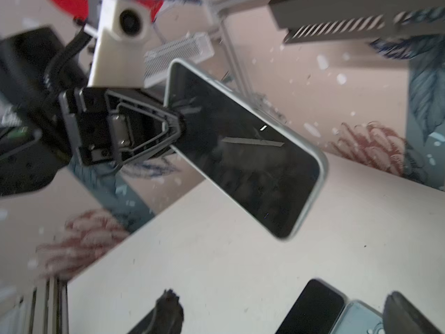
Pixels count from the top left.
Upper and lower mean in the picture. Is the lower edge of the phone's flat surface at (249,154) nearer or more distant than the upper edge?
More distant
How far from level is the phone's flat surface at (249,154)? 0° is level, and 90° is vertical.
67 deg
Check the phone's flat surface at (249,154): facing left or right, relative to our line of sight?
Left
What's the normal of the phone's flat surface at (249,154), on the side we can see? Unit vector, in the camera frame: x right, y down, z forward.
(-0.70, 0.29, -0.66)
